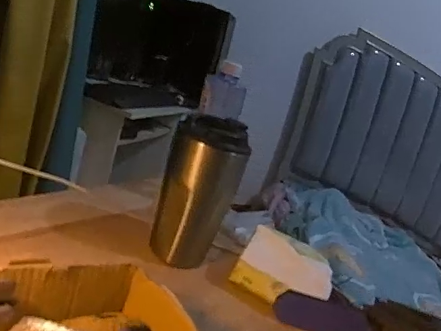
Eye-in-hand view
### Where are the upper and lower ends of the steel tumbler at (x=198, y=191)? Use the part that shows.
(x=221, y=114) and (x=171, y=267)

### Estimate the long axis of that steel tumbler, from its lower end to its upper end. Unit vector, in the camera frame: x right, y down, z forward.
[0.32, -0.90, -0.29]

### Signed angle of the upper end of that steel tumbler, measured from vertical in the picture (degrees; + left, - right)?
-18

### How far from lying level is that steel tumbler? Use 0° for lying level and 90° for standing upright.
87 degrees.

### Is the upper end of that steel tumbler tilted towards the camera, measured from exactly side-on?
Yep.

